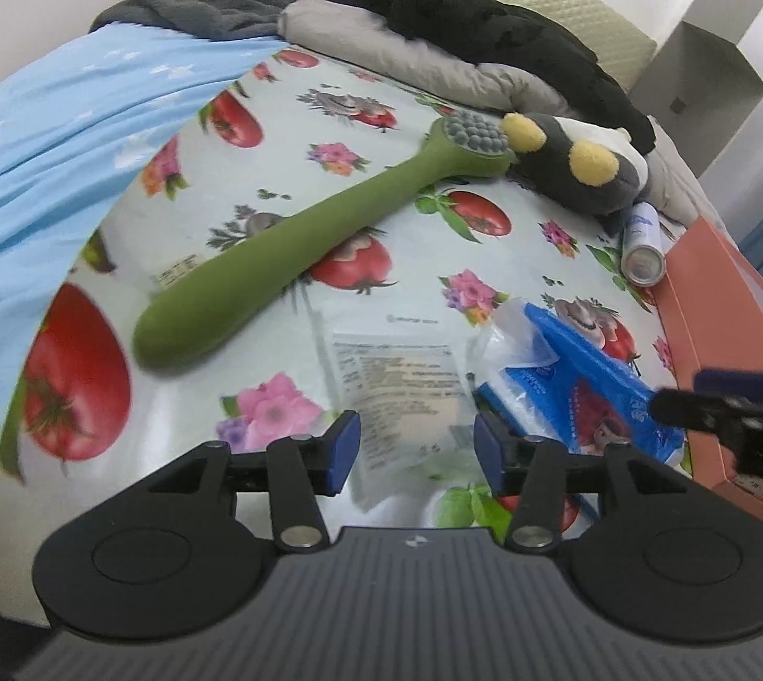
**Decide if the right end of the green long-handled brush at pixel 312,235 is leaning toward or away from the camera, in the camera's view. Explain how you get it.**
Ends: right 501,127; left 141,366
Axis, left to right (right, down, forward): x=0.50, y=-0.59, z=0.63
Result: away

